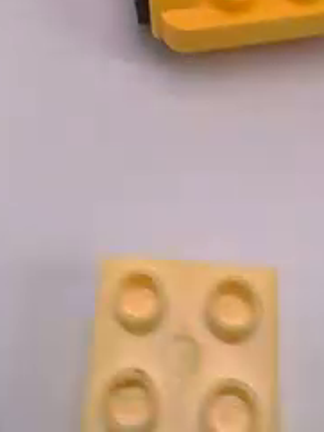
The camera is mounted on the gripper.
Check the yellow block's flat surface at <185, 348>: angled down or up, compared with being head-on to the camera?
up

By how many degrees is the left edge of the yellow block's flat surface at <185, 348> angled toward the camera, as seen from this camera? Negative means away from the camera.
2

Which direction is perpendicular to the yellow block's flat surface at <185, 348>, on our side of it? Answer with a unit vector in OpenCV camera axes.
(0.00, -0.36, -0.93)

